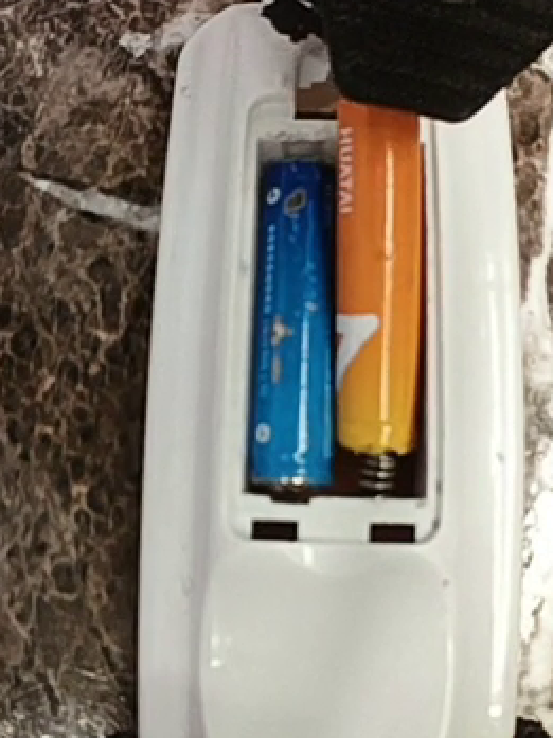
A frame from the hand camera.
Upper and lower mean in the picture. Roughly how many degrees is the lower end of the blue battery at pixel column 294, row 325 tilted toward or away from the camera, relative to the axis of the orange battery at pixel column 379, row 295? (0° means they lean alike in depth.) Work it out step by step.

Ends: lower column 291, row 487; upper column 297, row 162
Axis, upper to lower (right, down, forward): [-0.02, 0.98, -0.20]
Other ends: lower column 379, row 490; upper column 374, row 100
Other axis, upper to lower: [0.01, 1.00, 0.05]
Result: toward by 14 degrees

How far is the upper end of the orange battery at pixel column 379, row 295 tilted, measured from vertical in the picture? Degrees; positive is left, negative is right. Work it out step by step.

Ends: upper column 374, row 100; lower column 379, row 490
Result: 1

